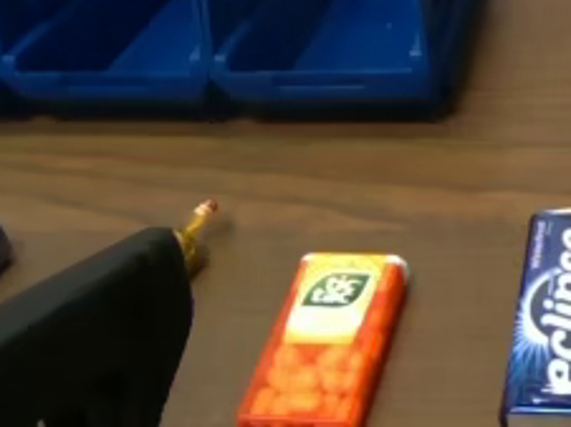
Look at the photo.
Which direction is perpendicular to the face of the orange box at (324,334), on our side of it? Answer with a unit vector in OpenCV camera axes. [-0.26, -0.69, -0.68]
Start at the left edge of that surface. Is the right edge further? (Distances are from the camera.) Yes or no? no
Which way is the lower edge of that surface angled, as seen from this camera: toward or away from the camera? toward
